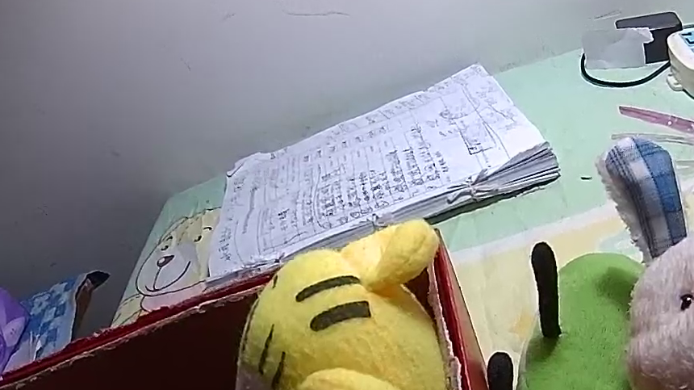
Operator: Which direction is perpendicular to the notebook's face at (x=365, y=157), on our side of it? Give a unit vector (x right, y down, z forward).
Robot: x=-0.38, y=-0.81, z=-0.45
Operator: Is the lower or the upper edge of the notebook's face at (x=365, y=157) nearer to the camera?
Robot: The lower edge.
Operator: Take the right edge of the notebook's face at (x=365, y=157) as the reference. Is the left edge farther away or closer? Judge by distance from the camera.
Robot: Farther away.
